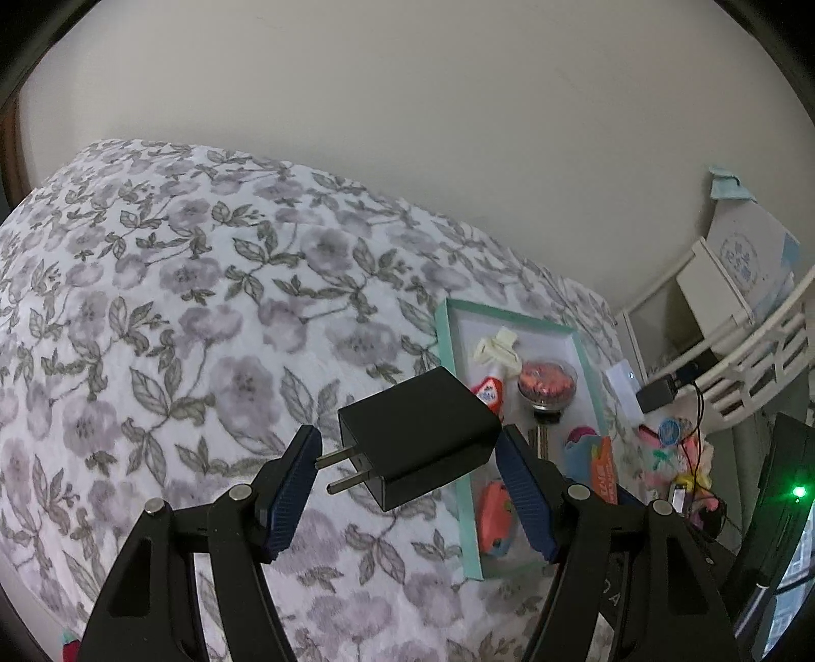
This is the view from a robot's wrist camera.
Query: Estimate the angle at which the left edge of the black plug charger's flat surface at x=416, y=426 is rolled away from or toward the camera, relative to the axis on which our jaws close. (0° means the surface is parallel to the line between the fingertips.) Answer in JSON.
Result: {"direction": "toward", "degrees": 1}
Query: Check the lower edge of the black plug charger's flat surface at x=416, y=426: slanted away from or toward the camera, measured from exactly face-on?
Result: Toward.
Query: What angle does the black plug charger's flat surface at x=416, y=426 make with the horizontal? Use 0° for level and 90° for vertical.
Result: 19°.
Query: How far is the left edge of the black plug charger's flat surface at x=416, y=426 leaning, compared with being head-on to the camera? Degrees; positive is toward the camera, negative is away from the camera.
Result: 4
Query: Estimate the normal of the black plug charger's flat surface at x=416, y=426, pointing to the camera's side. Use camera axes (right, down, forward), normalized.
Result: [0.04, -0.64, -0.77]
